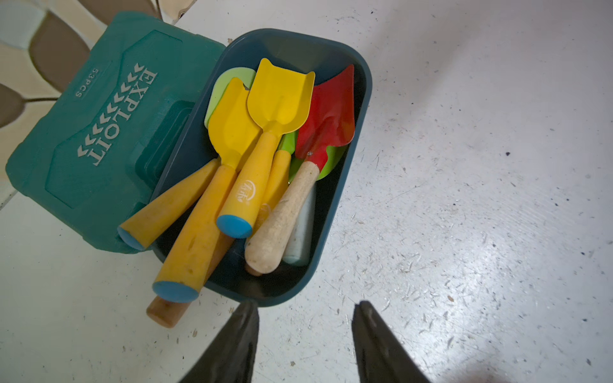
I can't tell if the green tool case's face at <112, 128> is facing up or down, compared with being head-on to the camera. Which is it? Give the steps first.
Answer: Normal (right, down, forward): (-0.10, -0.23, -0.97)
Result: Up
